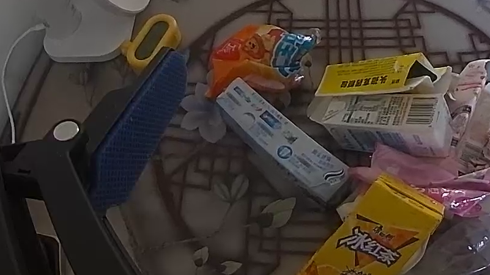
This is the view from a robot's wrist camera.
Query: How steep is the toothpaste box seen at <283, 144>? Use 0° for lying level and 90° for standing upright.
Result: 1°
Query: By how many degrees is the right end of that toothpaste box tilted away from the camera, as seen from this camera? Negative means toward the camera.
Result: -20
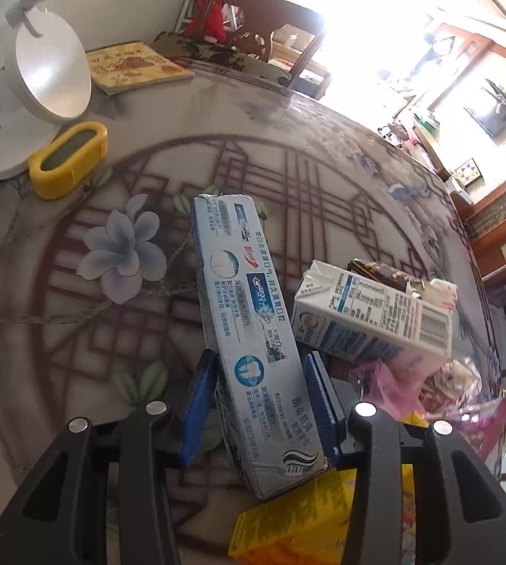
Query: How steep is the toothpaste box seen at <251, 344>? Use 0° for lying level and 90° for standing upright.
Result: 2°
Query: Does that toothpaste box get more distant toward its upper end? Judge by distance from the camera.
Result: yes
